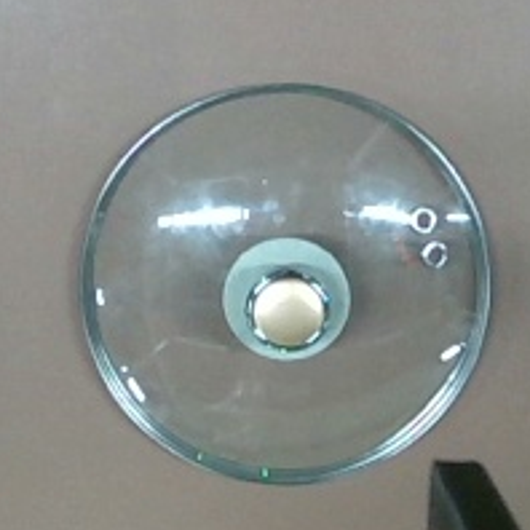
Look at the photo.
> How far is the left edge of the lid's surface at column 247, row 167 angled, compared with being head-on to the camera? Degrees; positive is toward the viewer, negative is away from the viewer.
0
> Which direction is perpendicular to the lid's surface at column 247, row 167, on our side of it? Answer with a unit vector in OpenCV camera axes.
(0.02, 0.22, -0.97)
